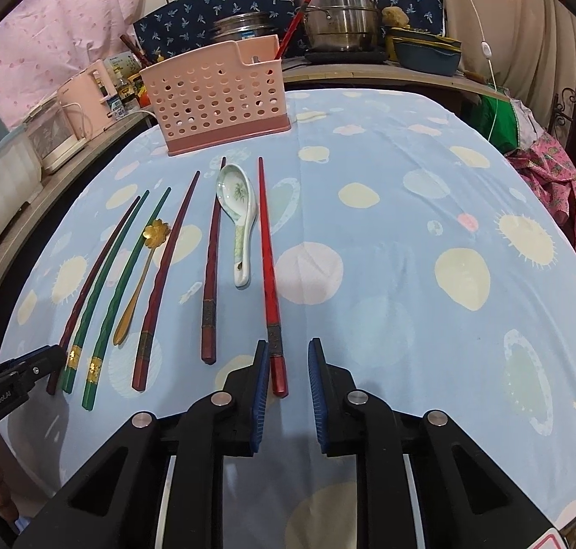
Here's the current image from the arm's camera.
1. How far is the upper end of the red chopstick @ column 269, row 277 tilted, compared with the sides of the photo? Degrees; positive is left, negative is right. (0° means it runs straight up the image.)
5
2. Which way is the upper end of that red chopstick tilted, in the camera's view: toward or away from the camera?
away
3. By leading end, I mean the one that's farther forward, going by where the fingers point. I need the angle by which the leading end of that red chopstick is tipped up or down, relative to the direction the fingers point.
up by 39°
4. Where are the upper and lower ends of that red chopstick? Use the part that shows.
column 260, row 157 and column 281, row 397
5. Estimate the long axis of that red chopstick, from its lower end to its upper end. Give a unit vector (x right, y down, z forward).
(-0.11, -0.78, 0.61)
